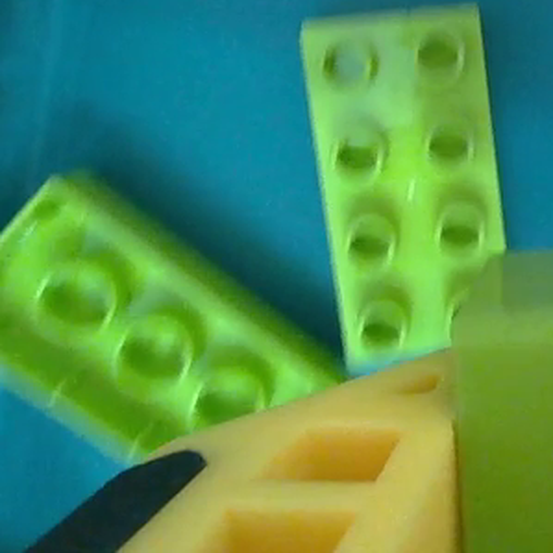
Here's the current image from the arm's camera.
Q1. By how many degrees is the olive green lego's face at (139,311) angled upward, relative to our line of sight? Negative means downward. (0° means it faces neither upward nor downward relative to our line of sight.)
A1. -23

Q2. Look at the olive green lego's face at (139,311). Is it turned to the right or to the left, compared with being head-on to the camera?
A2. to the left

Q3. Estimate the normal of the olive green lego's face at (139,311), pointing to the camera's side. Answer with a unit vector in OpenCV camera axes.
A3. [-0.23, 0.34, -0.91]

